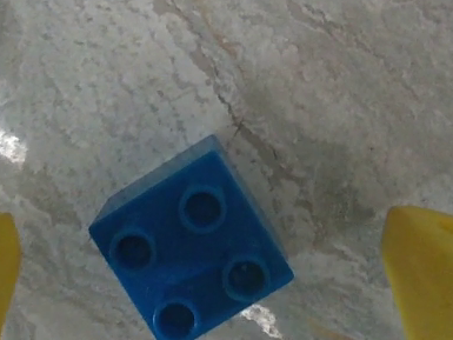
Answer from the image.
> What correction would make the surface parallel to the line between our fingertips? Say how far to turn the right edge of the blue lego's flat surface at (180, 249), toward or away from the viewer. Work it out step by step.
Normal (right, down, forward): x=0.05, y=0.29, z=-0.96
Line between the fingertips: x=1.00, y=-0.03, z=0.06
Result: Turn it away from the viewer by 1°.
